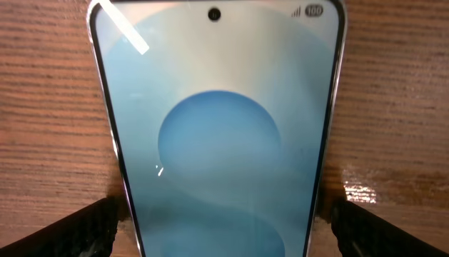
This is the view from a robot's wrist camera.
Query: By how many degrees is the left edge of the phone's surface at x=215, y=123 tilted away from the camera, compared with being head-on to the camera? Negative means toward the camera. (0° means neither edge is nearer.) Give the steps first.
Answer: Normal (right, down, forward): x=-0.01, y=0.37, z=-0.93
Result: 3
